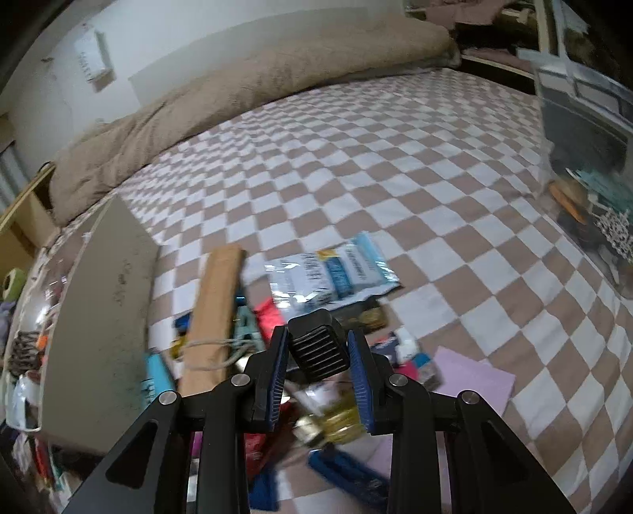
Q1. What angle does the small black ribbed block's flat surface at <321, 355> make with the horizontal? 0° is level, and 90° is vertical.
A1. 50 degrees

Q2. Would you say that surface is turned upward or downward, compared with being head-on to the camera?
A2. downward

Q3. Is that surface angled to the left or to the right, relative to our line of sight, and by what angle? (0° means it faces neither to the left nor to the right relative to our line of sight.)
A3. 4 degrees to the right

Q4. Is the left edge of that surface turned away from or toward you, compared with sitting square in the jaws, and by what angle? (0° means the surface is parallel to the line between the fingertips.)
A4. 3 degrees toward me

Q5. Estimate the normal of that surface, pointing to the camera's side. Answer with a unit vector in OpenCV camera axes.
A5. [0.04, 0.14, -0.99]

